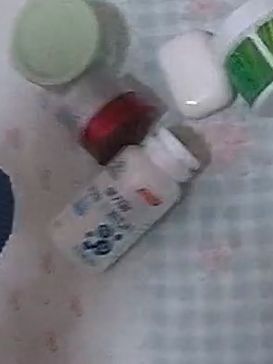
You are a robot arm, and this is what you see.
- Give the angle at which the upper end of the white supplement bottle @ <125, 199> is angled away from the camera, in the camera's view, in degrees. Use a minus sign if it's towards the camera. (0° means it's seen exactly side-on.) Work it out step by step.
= Ends: upper <181, 140>; lower <69, 257>
Axis, lower to upper (right, down, forward): x=0.69, y=-0.72, z=-0.08
Result: -7
